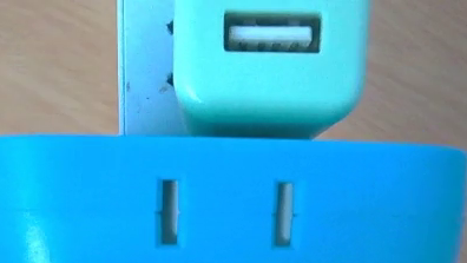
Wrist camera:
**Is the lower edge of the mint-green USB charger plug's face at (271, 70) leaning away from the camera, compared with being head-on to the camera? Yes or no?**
no

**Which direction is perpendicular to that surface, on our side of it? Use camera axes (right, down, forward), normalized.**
(0.06, -0.15, -0.99)

